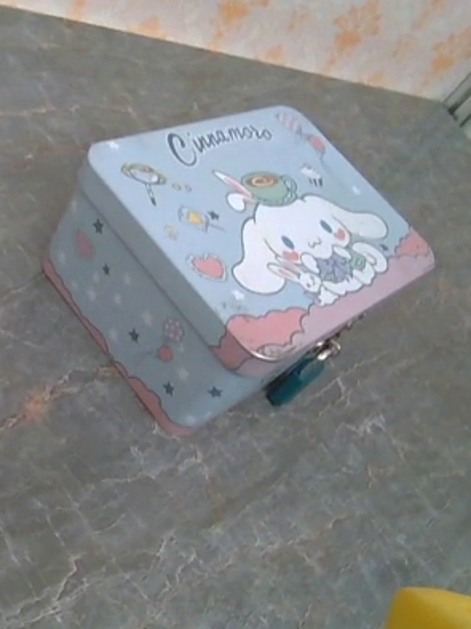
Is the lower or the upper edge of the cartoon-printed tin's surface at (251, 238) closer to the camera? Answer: Lower.
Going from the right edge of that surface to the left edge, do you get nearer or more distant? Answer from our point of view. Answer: Nearer.
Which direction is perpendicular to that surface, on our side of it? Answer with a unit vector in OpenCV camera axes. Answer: (0.53, -0.58, -0.62)
